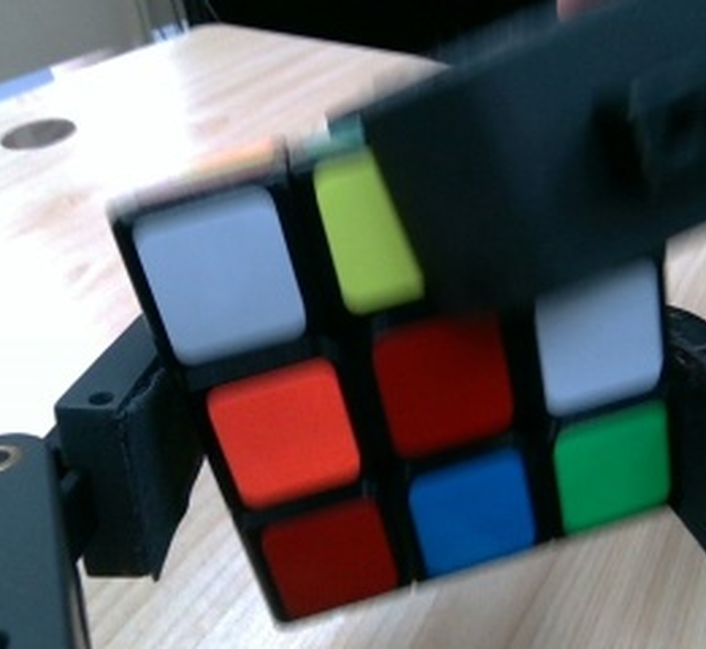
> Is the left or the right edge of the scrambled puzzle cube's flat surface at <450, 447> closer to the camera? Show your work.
Normal (right, down, forward): x=0.08, y=0.26, z=-0.96
Result: The left edge.
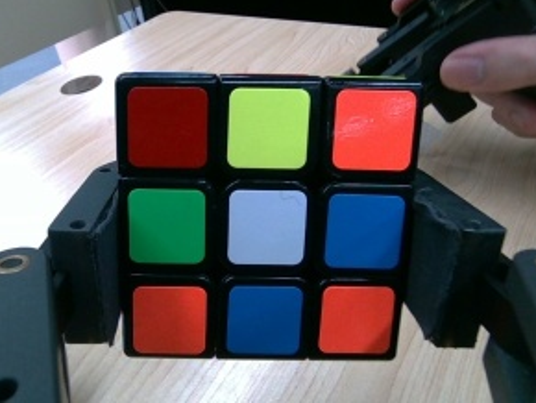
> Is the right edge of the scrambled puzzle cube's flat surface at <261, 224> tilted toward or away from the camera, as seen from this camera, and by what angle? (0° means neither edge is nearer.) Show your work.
Normal (right, down, forward): x=0.12, y=0.17, z=-0.98
Result: 6 degrees away from the camera.
